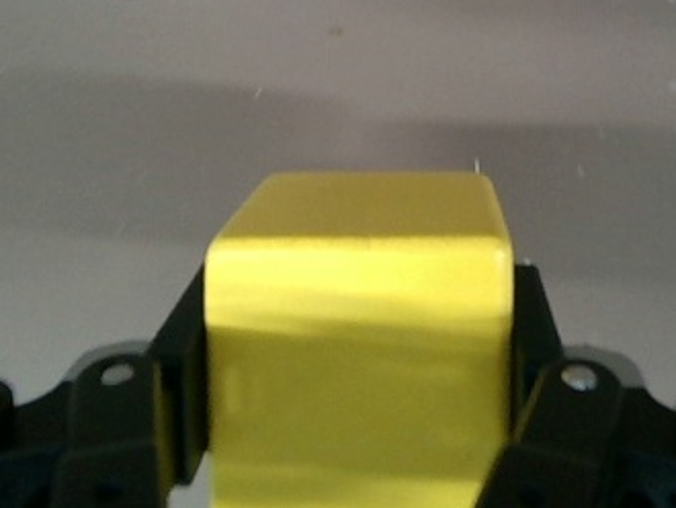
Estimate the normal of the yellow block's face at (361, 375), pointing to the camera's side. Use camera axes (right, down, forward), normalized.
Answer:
[-0.08, 0.25, -0.97]
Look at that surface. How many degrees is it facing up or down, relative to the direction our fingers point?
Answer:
Up by 9°.
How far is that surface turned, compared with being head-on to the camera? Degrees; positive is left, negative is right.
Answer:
3
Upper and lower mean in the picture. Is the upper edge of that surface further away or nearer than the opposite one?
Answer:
Nearer.
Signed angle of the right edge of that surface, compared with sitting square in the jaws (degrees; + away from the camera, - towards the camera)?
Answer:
1
